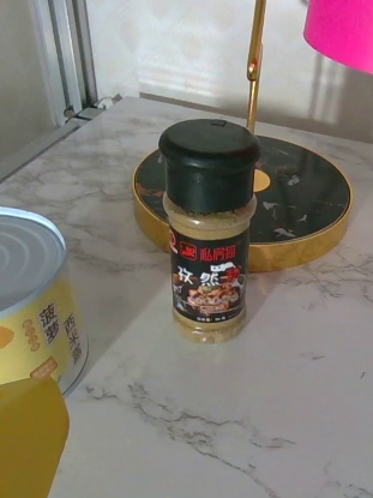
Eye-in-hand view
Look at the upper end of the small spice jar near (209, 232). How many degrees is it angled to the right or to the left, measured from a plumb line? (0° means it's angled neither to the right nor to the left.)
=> To the right by 1°.
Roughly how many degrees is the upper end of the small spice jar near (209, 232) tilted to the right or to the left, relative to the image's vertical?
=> To the right by 2°.
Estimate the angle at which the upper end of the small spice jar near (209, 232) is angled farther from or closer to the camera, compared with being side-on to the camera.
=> Closer to the camera by 37°.
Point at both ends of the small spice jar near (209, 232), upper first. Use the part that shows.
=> (213, 119) and (205, 342)
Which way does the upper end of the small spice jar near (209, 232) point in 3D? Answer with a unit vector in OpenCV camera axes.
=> [0.00, -0.80, -0.60]
